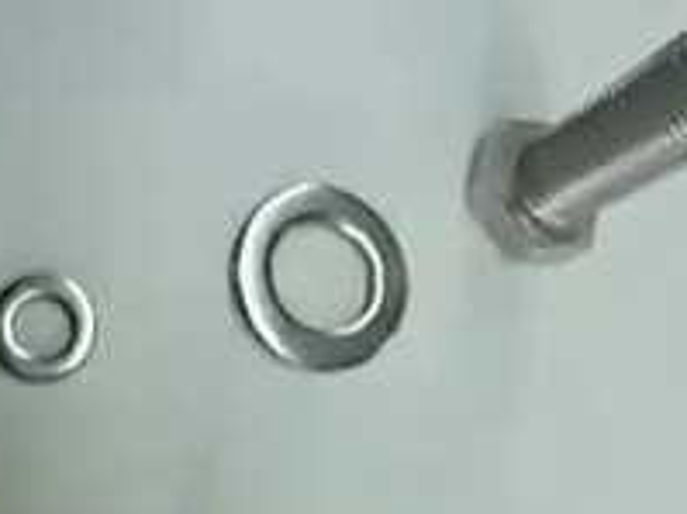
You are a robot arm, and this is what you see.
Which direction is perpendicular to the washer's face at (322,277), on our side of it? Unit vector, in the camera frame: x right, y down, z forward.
[0.39, -0.26, -0.88]

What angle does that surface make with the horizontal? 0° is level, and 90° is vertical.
1°

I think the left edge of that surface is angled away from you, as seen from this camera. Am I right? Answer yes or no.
no

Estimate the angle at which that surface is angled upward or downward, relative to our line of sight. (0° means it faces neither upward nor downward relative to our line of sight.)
15° up

